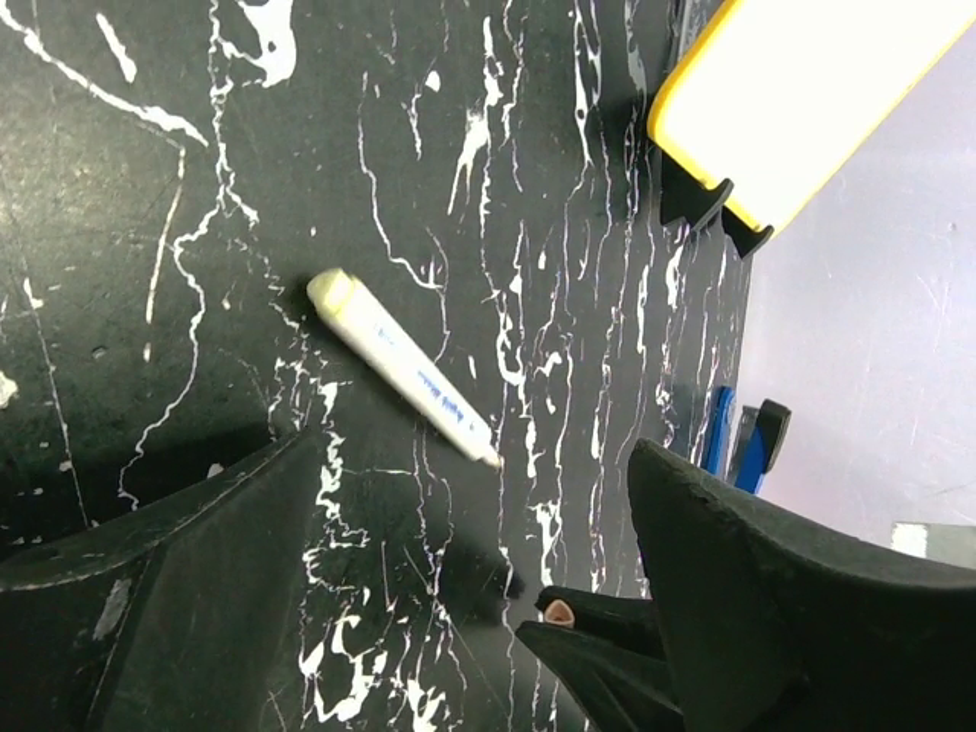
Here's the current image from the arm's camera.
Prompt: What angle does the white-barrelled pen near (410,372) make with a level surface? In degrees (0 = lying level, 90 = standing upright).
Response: 1°

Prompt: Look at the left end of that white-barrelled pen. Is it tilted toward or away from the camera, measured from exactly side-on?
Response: toward

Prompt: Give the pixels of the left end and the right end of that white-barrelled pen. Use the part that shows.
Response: (315,277) and (502,464)

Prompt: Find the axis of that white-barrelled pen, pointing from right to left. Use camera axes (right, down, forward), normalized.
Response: x=-0.39, y=-0.49, z=-0.78

